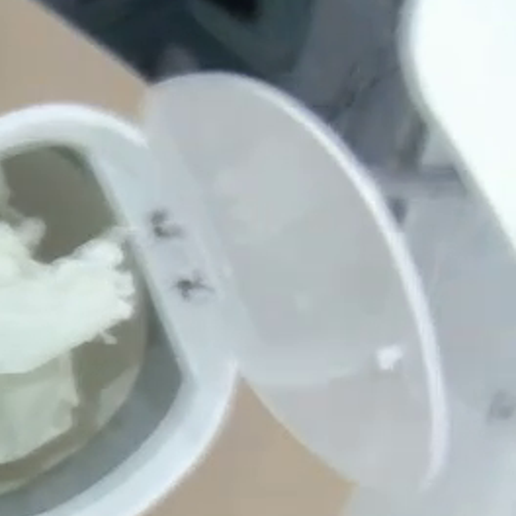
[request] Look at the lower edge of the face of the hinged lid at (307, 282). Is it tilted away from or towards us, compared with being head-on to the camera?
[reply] away
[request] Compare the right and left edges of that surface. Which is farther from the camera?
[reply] left
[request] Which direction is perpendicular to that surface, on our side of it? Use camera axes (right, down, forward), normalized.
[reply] (-0.80, 0.44, -0.40)
